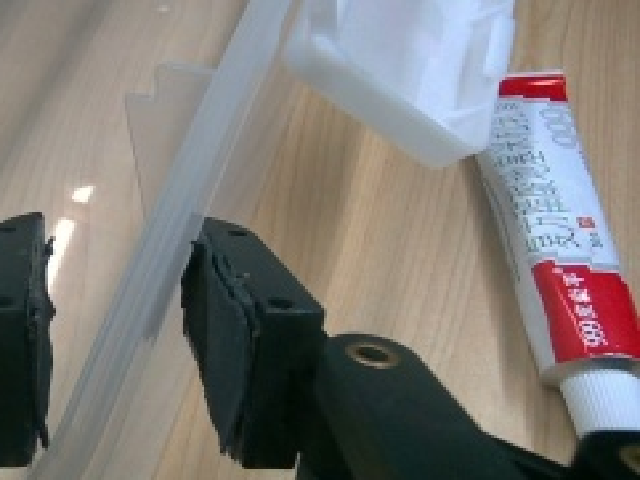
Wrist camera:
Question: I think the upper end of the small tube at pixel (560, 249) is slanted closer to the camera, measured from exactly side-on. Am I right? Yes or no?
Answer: No

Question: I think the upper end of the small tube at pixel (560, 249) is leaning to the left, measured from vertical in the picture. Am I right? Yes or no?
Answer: Yes

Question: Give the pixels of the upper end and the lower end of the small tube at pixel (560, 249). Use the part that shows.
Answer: (514, 75) and (610, 436)

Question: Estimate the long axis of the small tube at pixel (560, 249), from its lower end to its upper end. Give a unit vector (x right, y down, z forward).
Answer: [0.00, -0.79, 0.61]

